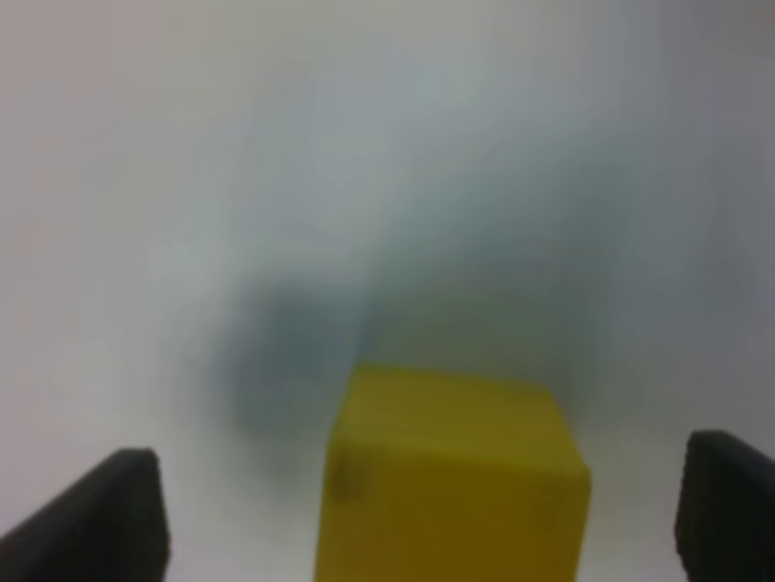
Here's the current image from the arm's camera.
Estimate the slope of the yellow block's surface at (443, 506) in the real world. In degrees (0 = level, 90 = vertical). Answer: 1°
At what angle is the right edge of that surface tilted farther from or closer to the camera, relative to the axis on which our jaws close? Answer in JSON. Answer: {"direction": "closer", "degrees": 4}
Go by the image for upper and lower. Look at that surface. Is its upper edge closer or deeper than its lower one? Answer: closer
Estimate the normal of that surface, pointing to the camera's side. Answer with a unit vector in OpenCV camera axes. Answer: x=-0.03, y=0.12, z=-0.99
